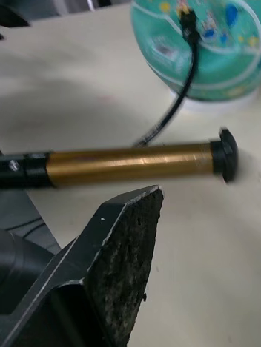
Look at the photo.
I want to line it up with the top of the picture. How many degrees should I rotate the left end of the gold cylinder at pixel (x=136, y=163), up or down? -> Turn it 6° up.
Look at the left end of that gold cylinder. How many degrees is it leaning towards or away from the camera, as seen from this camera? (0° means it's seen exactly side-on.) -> 12° away.
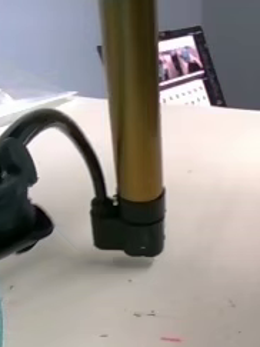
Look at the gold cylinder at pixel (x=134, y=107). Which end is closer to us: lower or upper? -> Upper.
